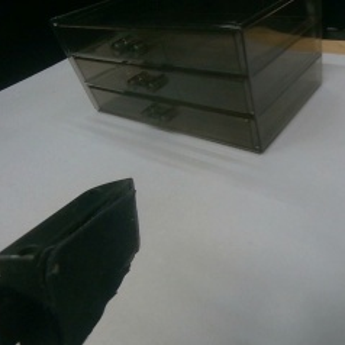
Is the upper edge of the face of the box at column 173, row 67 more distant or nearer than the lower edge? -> nearer
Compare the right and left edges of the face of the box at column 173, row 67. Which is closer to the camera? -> the right edge
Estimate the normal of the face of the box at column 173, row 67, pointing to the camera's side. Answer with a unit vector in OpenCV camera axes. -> x=-0.65, y=0.61, z=-0.45
